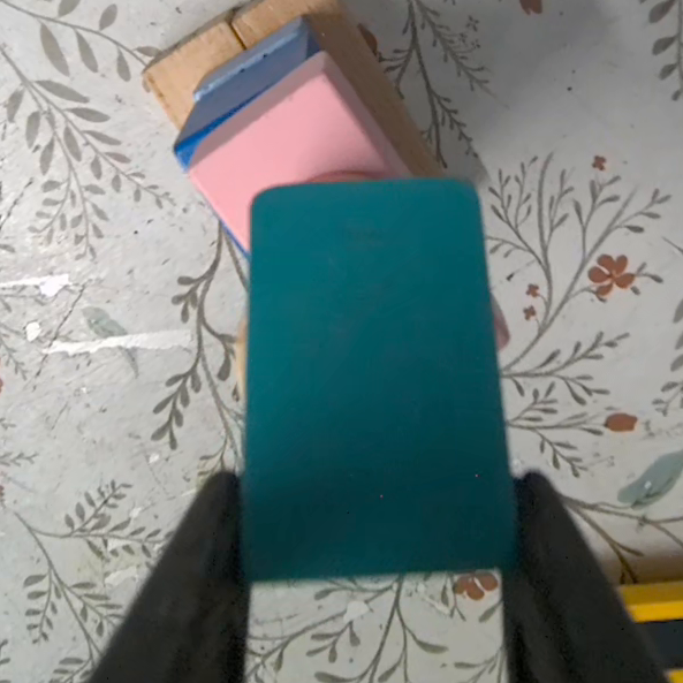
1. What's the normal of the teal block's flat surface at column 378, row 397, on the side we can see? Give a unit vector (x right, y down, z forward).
(0.01, -0.16, -0.99)
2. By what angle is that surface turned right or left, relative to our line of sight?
3° right
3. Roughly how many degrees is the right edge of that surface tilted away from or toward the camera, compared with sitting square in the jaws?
3° away from the camera
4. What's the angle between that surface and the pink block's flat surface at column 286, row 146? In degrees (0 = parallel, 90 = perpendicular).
42°
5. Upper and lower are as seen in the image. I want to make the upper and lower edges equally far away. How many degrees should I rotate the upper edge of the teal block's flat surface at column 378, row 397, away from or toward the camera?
Turn it 6° toward the camera
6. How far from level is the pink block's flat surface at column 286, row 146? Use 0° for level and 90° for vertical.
1°
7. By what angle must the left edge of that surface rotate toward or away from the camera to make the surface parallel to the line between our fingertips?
Turn it 3° away from the camera
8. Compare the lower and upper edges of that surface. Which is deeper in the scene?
The lower edge
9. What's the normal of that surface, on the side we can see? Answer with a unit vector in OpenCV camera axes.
(0.02, 0.54, -0.84)
